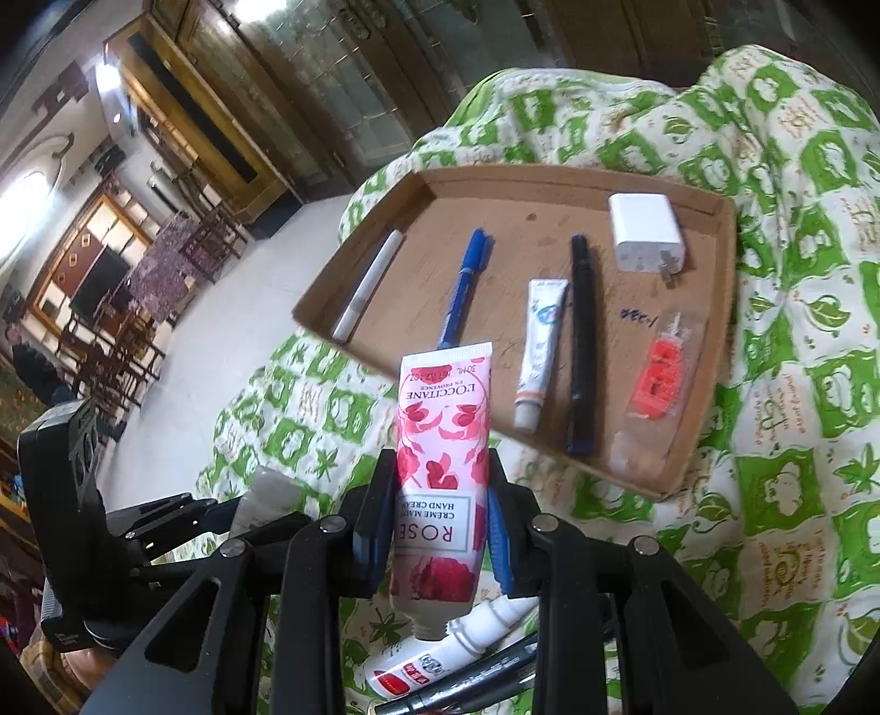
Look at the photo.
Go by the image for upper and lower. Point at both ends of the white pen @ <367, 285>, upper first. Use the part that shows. <399, 231> and <337, 341>
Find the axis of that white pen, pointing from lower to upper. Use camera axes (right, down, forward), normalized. x=0.34, y=-0.87, z=0.36
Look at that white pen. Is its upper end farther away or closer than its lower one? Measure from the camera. Farther away
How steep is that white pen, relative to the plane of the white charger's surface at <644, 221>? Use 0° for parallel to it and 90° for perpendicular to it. 1 degree
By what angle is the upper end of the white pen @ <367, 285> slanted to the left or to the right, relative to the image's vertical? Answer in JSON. {"direction": "right", "degrees": 29}
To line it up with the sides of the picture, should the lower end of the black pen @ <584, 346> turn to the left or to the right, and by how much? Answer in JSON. {"turn": "none", "degrees": 0}
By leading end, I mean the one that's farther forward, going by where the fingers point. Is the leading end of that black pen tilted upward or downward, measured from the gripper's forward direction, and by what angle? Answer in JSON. {"direction": "up", "degrees": 53}
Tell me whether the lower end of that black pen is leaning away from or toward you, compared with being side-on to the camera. Toward
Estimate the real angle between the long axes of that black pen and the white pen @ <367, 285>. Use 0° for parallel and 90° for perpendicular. 10 degrees
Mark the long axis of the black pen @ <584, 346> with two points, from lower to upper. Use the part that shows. <579, 458> and <578, 234>
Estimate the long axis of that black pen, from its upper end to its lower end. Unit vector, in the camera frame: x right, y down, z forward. x=-0.19, y=0.89, z=-0.41
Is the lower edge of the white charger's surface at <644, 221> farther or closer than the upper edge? Closer
